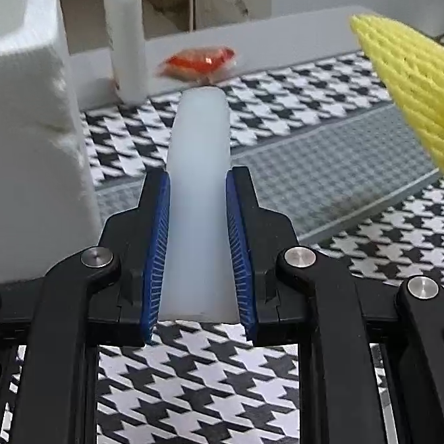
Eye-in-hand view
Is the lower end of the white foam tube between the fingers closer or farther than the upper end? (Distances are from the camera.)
Closer

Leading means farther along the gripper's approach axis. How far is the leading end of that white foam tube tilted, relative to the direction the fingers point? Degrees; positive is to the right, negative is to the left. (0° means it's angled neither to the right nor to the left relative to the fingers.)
2

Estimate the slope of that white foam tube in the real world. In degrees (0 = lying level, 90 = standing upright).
13°

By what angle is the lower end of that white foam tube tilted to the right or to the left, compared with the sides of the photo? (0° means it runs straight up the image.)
To the left by 2°

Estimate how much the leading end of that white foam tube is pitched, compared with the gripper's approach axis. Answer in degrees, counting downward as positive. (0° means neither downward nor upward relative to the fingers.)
-25

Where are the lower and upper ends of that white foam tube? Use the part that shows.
[196, 323] and [203, 87]

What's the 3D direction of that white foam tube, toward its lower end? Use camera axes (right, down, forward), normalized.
[0.01, 0.87, -0.48]

